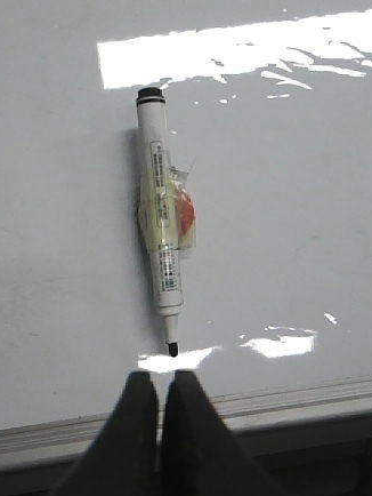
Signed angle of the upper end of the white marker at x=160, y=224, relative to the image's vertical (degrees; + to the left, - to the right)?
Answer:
5
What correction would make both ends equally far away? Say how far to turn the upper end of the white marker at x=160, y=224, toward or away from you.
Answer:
Turn it 6° toward me.
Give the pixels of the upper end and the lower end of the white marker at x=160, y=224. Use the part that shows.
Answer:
x=148, y=88 and x=172, y=356
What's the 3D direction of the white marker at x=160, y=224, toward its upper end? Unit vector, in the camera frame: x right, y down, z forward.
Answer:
(-0.09, -0.99, 0.05)
